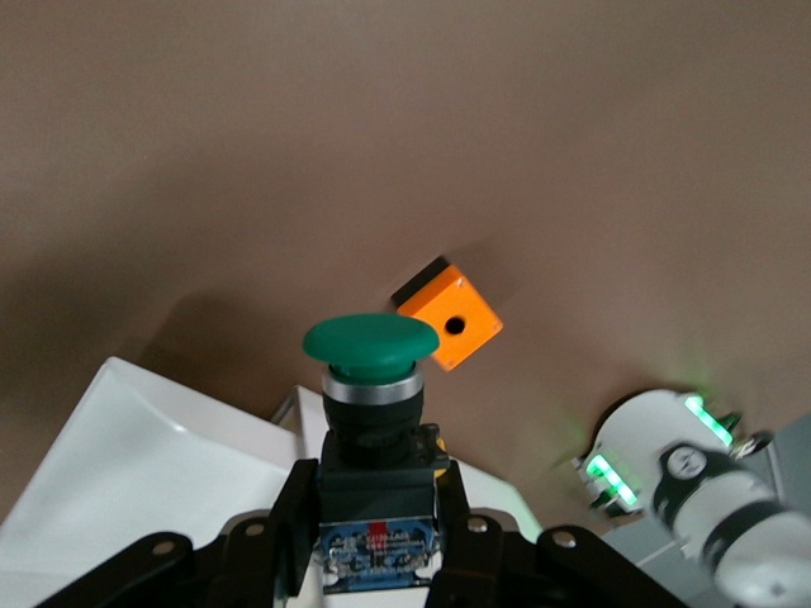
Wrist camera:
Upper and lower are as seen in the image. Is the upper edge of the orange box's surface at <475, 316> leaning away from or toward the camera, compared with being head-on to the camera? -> toward
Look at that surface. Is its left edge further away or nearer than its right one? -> nearer
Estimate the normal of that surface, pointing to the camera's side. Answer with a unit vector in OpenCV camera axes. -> [0.22, 0.40, -0.89]
